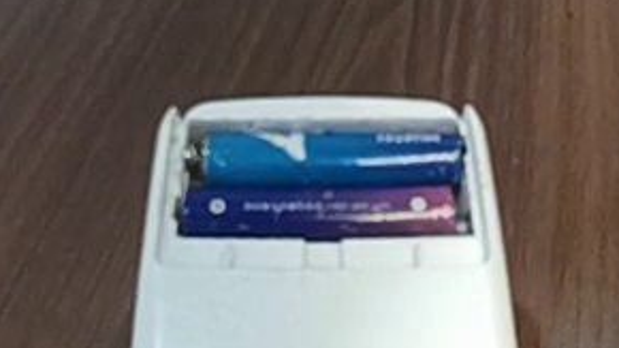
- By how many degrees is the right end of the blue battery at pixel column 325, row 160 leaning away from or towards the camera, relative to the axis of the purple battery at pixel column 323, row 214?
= 0 deg
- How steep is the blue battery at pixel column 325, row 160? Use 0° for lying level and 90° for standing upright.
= 19 deg
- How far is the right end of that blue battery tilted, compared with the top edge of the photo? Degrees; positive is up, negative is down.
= 1
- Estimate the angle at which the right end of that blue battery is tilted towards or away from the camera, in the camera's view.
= 2 deg away from the camera
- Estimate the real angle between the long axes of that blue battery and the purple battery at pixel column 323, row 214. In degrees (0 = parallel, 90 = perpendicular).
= 0 deg
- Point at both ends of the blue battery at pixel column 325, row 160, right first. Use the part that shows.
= column 462, row 157 and column 188, row 160
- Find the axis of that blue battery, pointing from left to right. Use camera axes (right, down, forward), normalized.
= [1.00, -0.01, 0.00]
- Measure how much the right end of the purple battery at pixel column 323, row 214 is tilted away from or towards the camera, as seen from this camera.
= 2 deg away from the camera
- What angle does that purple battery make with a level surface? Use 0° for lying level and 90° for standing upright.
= 19 deg
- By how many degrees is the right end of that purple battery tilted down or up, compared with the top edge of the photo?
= 0 deg
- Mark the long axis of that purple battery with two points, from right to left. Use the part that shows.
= column 466, row 211 and column 180, row 214
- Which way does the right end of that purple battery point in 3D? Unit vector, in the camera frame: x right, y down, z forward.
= [1.00, -0.01, 0.01]
